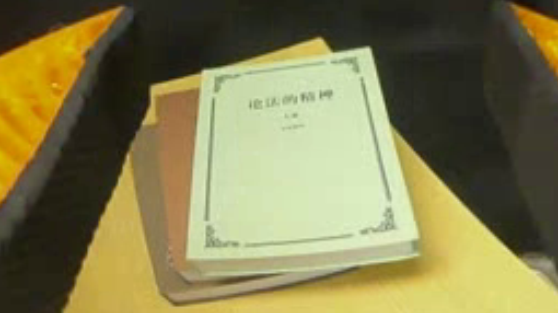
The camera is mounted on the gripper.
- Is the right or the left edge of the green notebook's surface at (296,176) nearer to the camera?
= Right
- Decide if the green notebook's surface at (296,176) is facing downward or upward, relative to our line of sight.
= Up
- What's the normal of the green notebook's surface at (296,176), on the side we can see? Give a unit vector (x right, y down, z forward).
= (-0.24, -0.50, -0.83)
